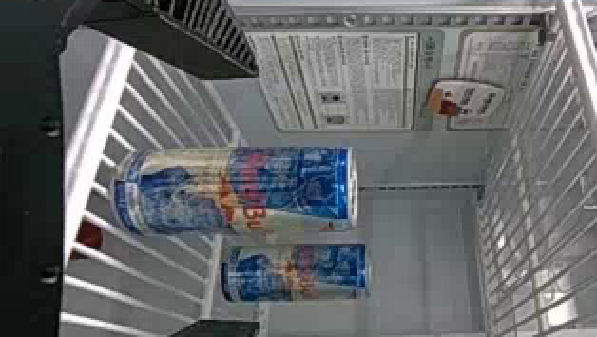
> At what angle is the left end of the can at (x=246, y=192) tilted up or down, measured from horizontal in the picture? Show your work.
Ends: left (x=111, y=191); right (x=357, y=193)
Result: 0°.
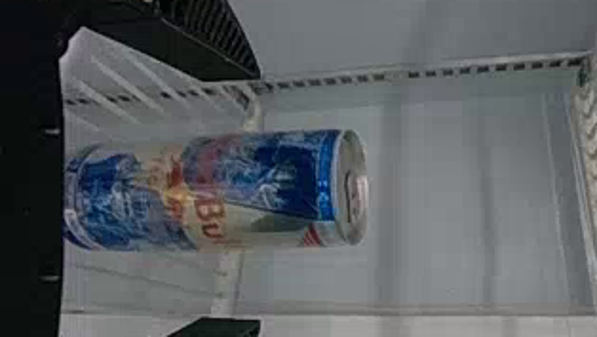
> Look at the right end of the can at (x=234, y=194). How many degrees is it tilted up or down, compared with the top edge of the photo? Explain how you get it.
Ends: right (x=367, y=185); left (x=62, y=205)
Result: Up by 4°.
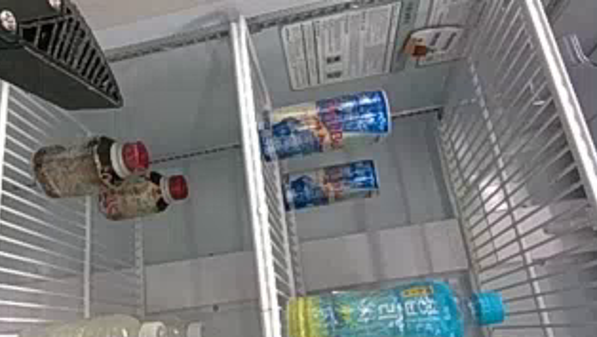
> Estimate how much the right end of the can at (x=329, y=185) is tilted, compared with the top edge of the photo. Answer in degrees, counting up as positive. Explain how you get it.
Ends: right (x=377, y=176); left (x=283, y=194)
Result: 11
